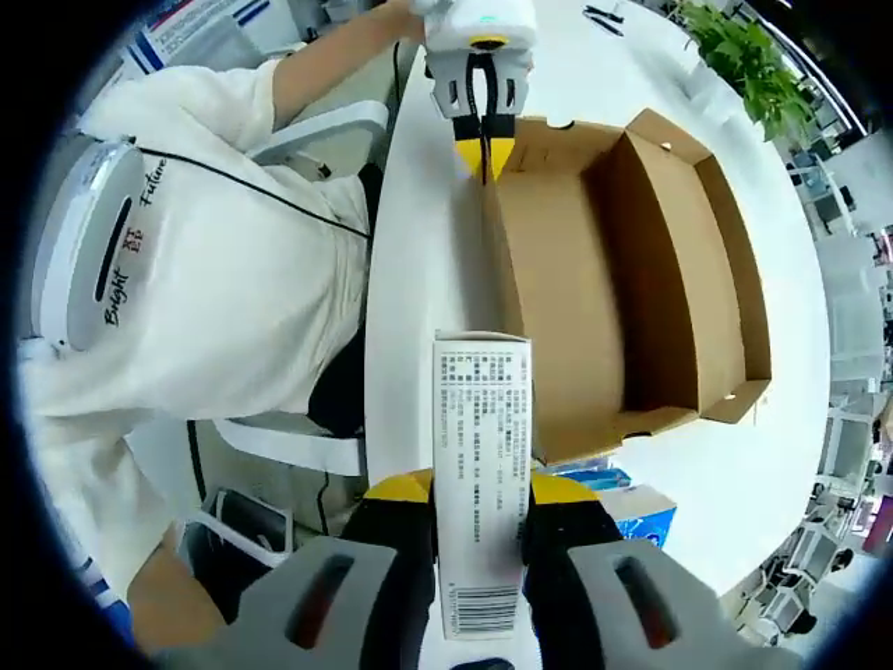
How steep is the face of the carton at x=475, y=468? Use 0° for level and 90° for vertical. 2 deg
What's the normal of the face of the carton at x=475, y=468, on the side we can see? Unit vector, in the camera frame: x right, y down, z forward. x=-0.03, y=-0.13, z=-0.99
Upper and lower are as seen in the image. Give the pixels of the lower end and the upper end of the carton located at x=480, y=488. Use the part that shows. x=484, y=639 and x=474, y=333
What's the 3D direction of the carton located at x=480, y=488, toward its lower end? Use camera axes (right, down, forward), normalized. x=0.03, y=0.99, z=-0.13
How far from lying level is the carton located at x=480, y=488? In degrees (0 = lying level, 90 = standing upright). 2 deg
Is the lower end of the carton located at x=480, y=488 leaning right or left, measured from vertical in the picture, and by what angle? Right by 2 deg
